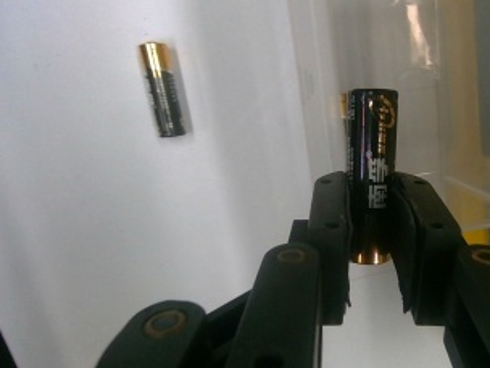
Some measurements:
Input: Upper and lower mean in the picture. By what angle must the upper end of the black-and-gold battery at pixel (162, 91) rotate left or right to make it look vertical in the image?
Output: turn it 12° right
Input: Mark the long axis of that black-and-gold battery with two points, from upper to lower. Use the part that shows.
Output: (152, 42) and (171, 136)
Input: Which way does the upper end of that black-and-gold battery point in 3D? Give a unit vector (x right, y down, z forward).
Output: (-0.16, -0.97, -0.16)
